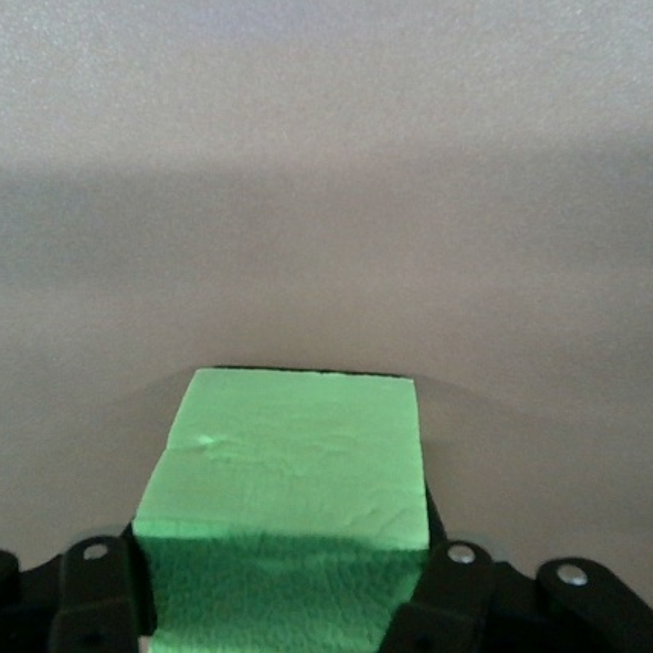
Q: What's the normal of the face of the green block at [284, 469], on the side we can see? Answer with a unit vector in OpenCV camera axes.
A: (0.02, -0.86, -0.52)
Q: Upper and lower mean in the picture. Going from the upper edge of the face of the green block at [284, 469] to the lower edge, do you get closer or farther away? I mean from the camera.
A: Closer
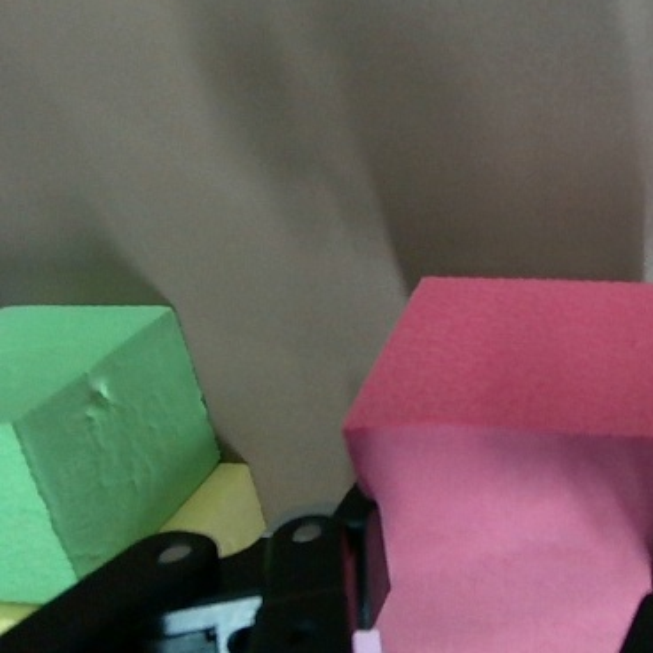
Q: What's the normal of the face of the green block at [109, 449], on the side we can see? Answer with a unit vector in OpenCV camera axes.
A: (0.87, 0.03, -0.49)
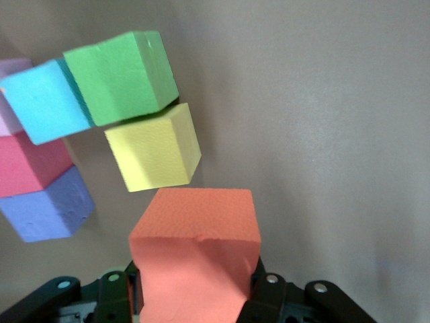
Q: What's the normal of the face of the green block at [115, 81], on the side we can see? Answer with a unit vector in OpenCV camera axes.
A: (-0.12, 0.40, -0.91)
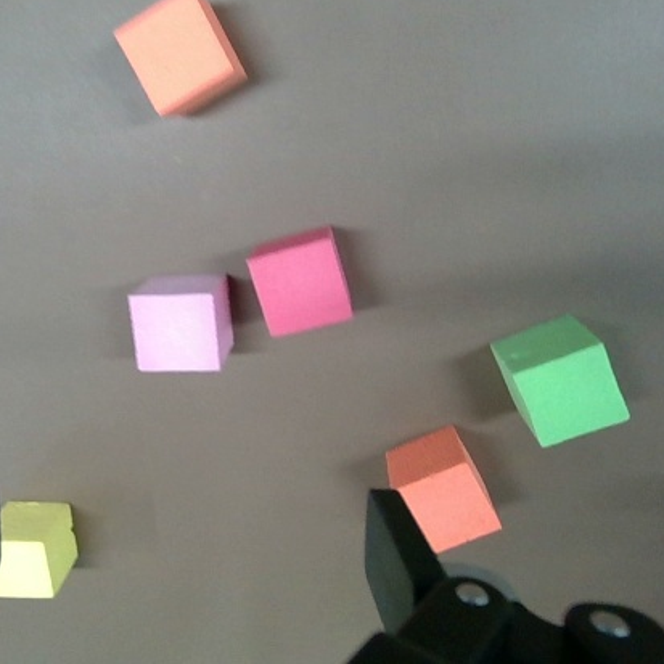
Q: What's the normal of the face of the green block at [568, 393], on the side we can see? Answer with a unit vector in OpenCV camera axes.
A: (-0.01, 0.32, -0.95)
